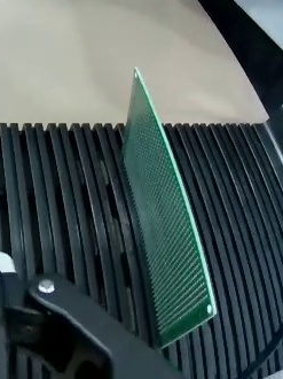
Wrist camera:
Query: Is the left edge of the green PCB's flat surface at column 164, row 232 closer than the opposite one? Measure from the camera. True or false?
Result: false
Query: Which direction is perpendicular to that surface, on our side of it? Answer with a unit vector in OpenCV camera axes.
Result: [-0.95, 0.15, -0.27]
